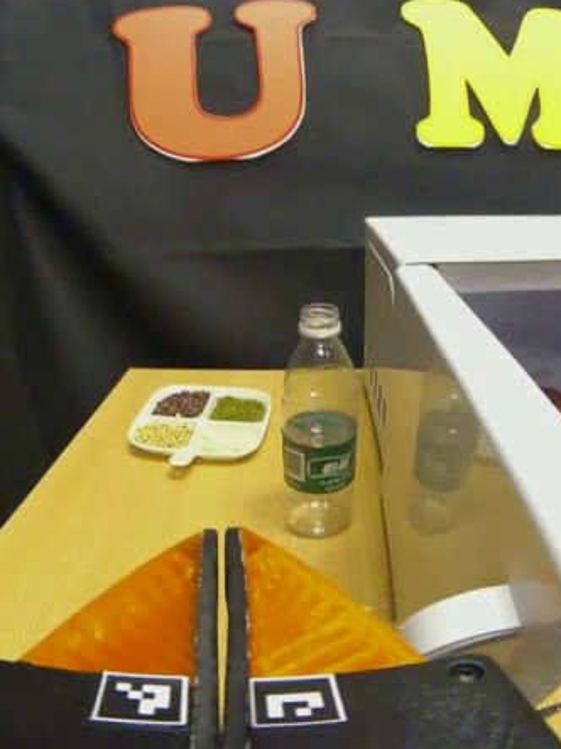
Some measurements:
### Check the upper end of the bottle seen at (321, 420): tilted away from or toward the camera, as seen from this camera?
toward the camera

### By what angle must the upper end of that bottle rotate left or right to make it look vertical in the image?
0°

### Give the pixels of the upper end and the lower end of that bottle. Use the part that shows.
(319, 303) and (319, 536)

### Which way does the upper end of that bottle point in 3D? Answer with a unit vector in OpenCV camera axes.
x=-0.03, y=-0.95, z=-0.32

